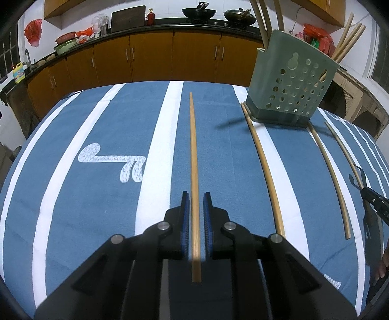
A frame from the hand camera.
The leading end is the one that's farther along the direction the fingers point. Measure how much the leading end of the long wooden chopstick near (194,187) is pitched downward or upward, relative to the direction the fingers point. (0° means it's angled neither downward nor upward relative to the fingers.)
Upward by 35°.
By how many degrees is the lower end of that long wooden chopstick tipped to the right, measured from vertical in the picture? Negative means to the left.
2
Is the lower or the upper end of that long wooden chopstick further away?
The upper end.
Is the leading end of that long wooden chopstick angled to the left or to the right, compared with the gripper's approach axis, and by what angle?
To the left by 2°.
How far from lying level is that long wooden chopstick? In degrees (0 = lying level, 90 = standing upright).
1°.
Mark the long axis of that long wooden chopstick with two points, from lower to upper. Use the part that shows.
(197,282) and (191,92)
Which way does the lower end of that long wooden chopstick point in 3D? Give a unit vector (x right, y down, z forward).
x=0.03, y=0.77, z=-0.64
